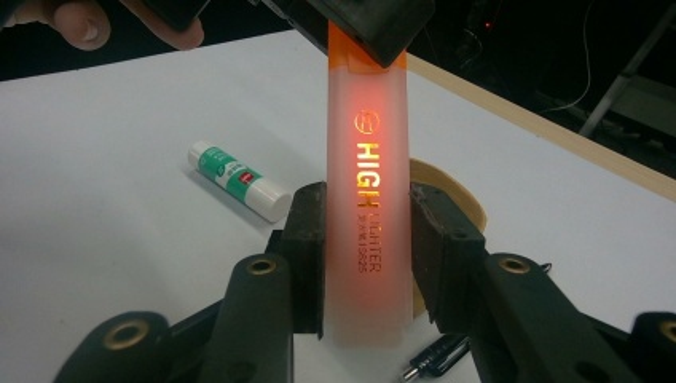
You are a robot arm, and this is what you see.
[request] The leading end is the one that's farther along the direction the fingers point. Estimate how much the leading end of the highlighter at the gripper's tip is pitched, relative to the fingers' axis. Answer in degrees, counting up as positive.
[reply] 70
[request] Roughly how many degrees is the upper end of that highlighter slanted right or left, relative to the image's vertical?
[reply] 0°
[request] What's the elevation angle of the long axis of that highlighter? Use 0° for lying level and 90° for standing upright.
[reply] 44°
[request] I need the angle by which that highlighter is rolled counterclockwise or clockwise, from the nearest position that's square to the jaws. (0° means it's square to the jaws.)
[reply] 0°
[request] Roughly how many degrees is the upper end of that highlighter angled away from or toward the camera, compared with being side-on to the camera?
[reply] 4° away
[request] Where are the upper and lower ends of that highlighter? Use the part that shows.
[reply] 369,22 and 369,347
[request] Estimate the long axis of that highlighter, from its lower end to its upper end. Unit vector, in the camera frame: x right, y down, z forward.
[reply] x=0.00, y=-1.00, z=0.04
